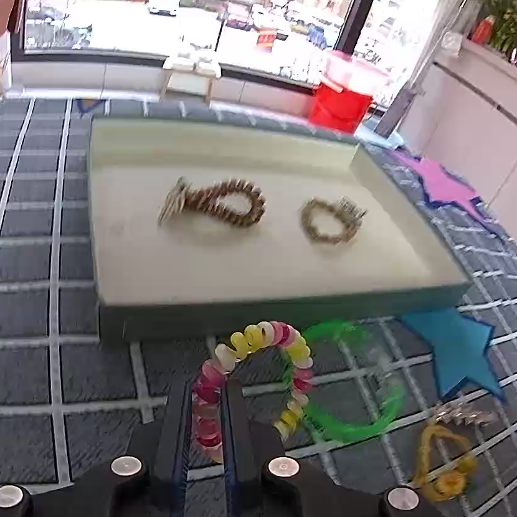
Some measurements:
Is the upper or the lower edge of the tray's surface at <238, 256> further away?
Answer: Upper
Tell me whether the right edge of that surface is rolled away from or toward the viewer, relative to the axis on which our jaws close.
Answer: Away
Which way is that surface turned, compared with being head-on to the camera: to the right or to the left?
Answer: Right
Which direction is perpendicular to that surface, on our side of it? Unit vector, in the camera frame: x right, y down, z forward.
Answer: (0.31, -0.70, -0.65)
